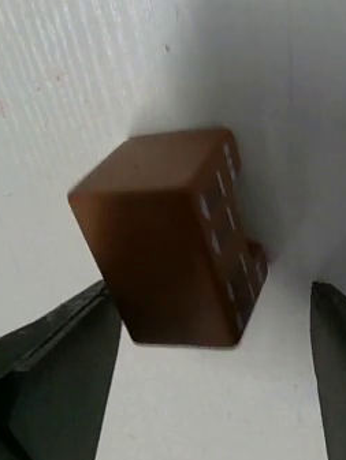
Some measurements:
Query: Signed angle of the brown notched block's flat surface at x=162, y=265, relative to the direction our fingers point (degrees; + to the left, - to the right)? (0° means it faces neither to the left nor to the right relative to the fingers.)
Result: 15
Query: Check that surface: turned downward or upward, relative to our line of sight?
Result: down
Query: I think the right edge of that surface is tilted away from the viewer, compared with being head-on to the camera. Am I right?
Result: no
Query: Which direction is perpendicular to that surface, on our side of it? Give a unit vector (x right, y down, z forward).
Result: (-0.34, 0.55, -0.76)
